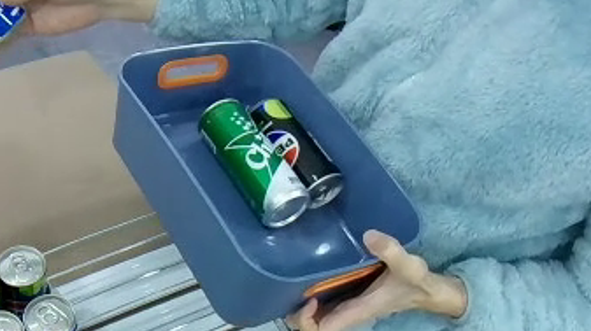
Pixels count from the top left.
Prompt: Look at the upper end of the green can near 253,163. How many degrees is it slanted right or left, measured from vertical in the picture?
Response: left by 36°

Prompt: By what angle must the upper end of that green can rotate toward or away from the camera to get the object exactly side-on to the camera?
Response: turn it toward the camera by 29°

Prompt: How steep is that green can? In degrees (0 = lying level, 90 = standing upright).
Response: 2°

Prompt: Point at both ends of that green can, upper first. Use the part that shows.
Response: 211,106 and 294,221

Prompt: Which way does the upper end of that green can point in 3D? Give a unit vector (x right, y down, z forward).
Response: x=-0.52, y=-0.72, z=0.45

